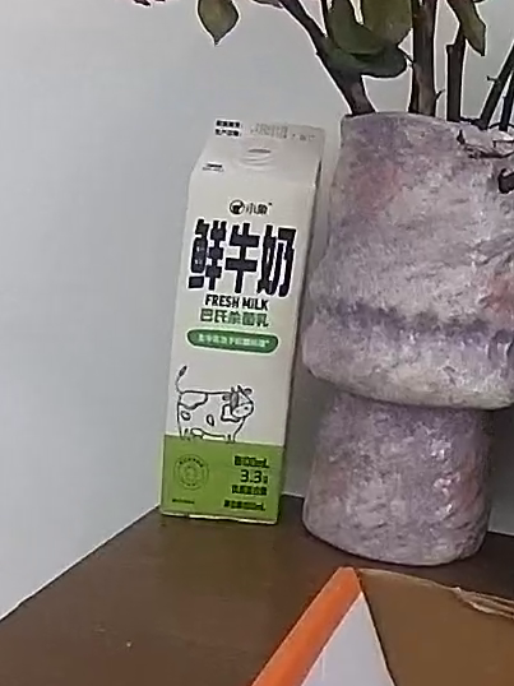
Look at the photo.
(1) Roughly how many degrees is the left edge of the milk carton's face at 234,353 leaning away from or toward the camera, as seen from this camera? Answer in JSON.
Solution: {"direction": "away", "degrees": 7}
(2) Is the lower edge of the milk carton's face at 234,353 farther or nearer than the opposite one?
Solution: Farther.
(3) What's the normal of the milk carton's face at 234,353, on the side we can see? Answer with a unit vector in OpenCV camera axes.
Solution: [-0.10, 0.13, -0.99]
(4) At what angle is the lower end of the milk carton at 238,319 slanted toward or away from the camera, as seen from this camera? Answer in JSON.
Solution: {"direction": "away", "degrees": 7}
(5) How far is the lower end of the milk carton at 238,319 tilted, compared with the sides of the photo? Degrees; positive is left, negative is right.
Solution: 6
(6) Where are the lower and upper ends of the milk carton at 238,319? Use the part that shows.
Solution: 221,518 and 265,122
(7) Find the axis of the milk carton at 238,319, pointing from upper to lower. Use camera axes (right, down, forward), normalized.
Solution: [-0.10, 0.99, 0.14]
